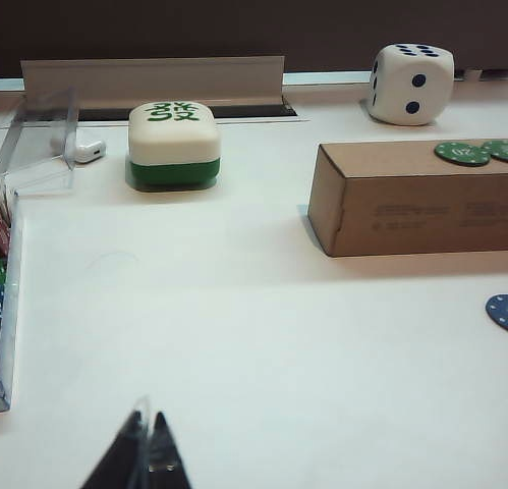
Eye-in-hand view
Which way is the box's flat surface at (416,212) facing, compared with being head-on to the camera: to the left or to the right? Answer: right
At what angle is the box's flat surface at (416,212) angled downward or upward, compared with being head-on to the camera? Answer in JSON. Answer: {"direction": "down", "degrees": 33}
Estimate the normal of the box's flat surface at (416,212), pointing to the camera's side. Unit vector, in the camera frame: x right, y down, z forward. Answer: (0.17, 0.54, -0.82)
